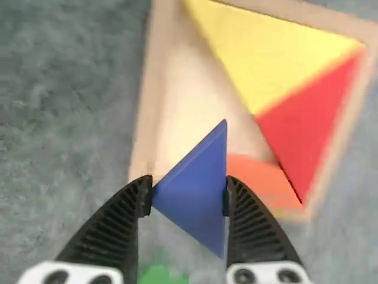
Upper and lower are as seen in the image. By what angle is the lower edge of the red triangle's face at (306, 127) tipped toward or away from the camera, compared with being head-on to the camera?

19° away from the camera

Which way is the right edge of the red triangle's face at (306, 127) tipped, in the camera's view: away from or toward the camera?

away from the camera

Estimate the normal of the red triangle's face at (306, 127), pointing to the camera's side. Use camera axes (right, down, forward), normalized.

(0.10, 0.34, -0.94)

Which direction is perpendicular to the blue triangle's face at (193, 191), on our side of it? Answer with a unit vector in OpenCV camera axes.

(0.19, 0.30, -0.93)

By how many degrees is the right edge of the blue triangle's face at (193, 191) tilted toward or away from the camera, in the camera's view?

14° away from the camera

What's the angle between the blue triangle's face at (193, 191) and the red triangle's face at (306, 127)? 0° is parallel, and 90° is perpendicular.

6°

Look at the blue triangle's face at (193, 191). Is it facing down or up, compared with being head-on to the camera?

down

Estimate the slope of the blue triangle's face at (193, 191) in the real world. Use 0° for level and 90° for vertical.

6°

